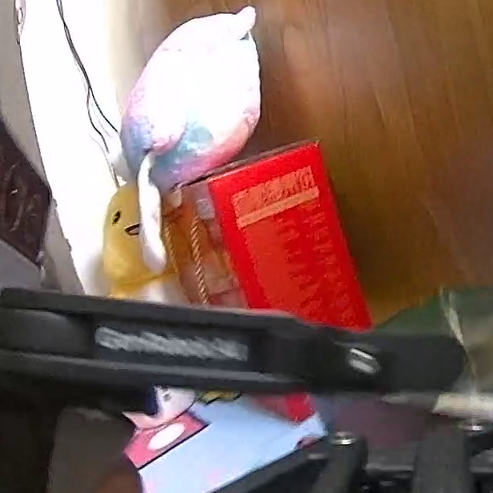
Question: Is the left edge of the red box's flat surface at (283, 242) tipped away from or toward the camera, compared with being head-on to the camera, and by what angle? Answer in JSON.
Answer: {"direction": "toward", "degrees": 24}

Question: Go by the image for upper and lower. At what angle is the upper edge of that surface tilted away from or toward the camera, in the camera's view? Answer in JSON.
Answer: {"direction": "away", "degrees": 1}

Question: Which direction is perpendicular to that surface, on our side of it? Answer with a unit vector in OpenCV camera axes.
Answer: (0.35, -0.01, -0.94)

